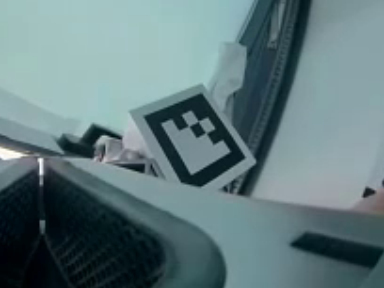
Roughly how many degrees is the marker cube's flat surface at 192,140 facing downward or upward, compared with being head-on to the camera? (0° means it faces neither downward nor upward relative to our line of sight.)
23° up.
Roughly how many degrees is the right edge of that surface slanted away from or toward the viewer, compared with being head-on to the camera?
31° away.
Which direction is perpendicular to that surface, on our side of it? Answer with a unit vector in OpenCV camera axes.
x=0.48, y=-0.33, z=-0.81
